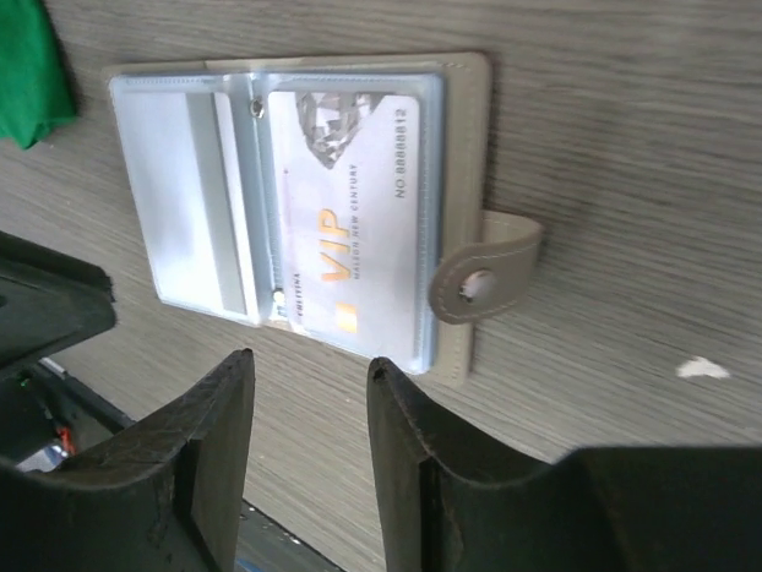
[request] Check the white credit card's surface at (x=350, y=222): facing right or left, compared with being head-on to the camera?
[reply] left
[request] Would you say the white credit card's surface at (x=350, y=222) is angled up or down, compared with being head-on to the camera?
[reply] down
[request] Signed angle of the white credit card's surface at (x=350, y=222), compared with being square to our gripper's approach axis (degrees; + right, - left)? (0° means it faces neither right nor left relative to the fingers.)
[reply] -37
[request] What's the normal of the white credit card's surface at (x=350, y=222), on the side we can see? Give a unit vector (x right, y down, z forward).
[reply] (-0.49, 0.40, -0.77)
